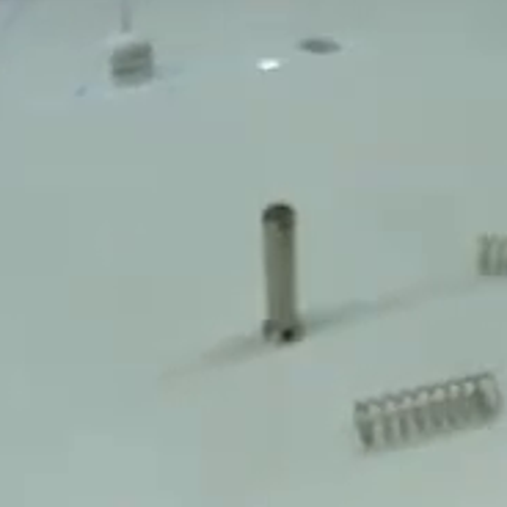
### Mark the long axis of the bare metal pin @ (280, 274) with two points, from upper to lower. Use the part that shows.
(278, 204) and (284, 343)

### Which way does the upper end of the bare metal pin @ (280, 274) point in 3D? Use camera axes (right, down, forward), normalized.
x=-0.06, y=-0.77, z=-0.63

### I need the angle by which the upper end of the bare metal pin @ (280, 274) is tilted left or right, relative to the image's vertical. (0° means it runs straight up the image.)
Left by 2°

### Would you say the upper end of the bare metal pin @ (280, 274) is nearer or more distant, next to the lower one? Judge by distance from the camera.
Nearer

